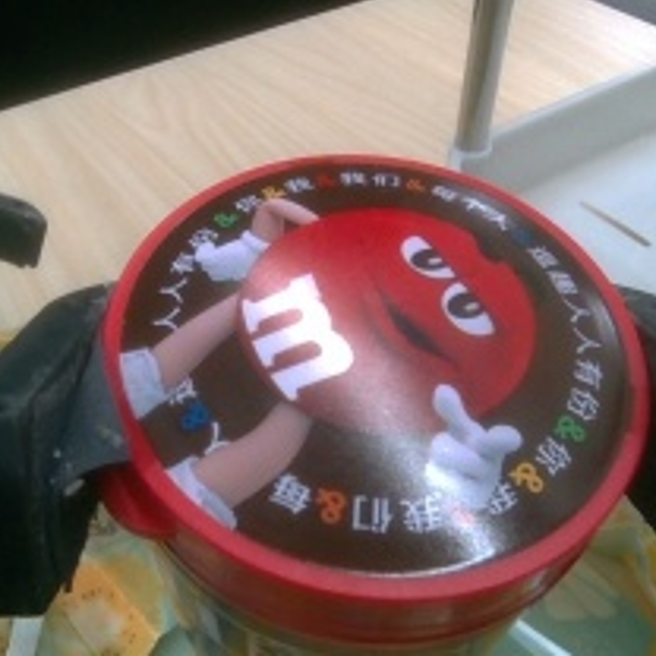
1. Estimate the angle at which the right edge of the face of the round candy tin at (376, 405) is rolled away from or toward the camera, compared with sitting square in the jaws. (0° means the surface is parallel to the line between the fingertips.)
2 degrees away
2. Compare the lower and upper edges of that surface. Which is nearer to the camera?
lower
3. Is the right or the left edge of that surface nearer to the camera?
left
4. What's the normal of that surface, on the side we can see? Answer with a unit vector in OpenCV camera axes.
[0.08, -0.58, -0.81]
